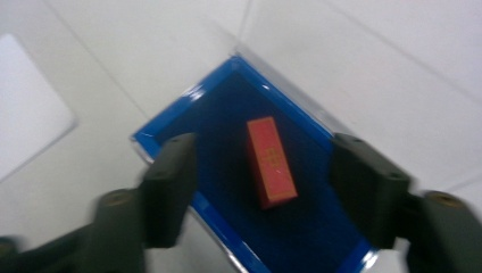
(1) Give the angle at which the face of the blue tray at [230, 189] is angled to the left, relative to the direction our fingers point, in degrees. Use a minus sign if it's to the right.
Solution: 1
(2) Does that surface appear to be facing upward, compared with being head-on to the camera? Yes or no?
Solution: Yes
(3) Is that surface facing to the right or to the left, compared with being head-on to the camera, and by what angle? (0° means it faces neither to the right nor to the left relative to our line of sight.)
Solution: Left by 3 deg
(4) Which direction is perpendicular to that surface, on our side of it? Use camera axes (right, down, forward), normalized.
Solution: [0.00, -0.36, -0.93]
